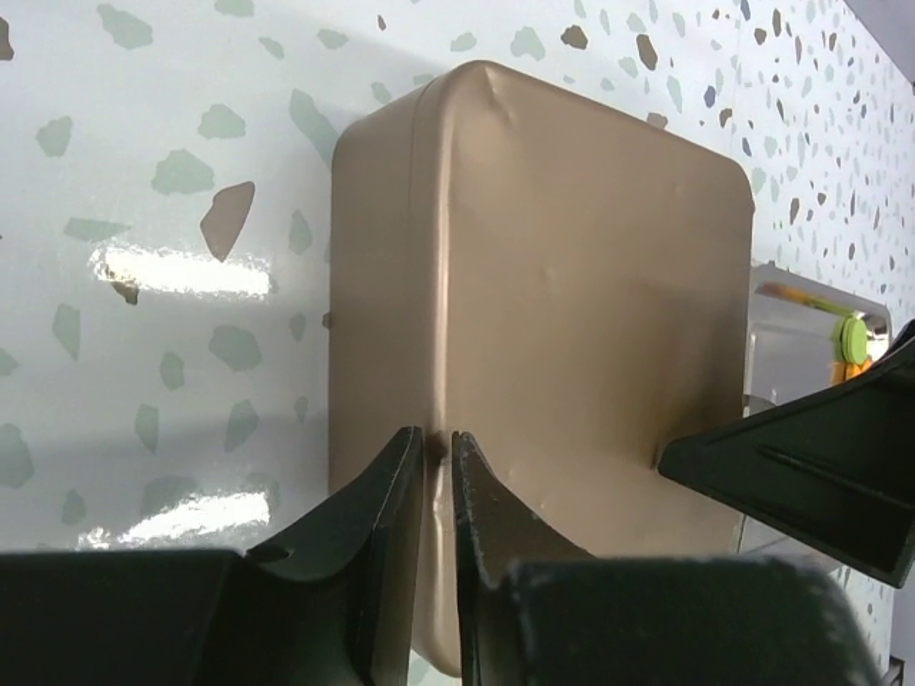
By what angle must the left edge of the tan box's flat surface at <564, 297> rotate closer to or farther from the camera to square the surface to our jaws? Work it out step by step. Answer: Normal (right, down, forward): [0.60, 0.05, -0.80]
Line between the fingertips: [1.00, 0.00, 0.00]
Result: turn it farther from the camera by 37°
